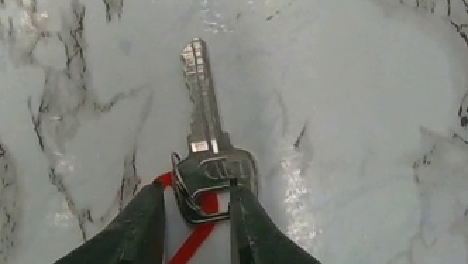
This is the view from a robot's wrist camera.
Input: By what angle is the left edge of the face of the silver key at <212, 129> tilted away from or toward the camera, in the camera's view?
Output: 0 deg
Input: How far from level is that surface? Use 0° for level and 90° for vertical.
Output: 3 deg
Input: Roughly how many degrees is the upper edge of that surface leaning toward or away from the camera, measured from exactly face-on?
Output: Away by 2 deg
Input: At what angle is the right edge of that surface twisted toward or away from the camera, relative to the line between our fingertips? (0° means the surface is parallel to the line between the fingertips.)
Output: Away by 1 deg
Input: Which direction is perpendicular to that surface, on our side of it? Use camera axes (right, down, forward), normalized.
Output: [0.05, -0.03, -1.00]
